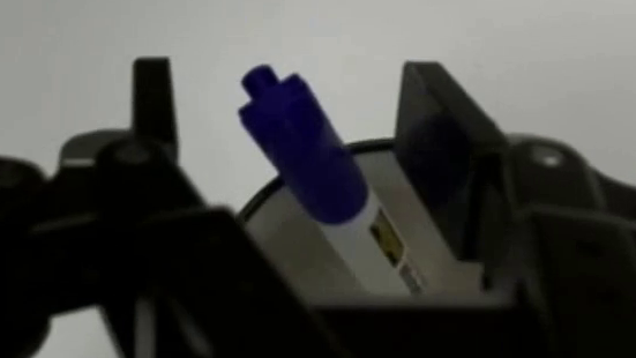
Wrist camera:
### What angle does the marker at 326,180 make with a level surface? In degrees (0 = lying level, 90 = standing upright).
50°.

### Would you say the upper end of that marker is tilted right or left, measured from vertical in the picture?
Left.

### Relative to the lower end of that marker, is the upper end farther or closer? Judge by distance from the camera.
Closer.

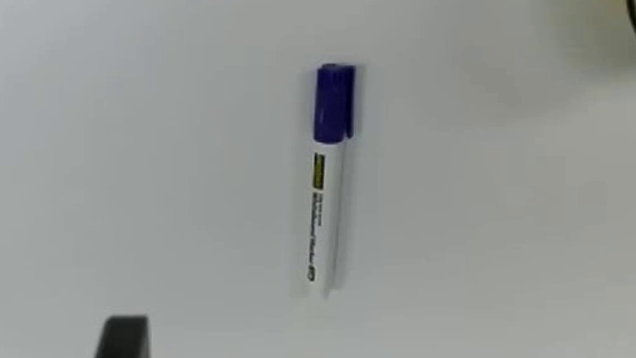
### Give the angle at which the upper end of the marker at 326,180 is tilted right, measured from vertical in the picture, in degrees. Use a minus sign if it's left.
5

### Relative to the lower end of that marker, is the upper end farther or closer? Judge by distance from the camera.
Closer.

